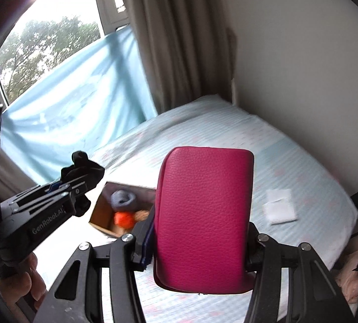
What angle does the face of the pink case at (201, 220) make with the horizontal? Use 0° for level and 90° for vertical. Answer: 16°.
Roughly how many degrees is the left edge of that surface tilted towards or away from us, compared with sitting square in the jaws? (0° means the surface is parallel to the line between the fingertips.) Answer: Away by 8°.
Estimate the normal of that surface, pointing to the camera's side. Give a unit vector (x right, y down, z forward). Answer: (-0.22, -0.41, -0.89)
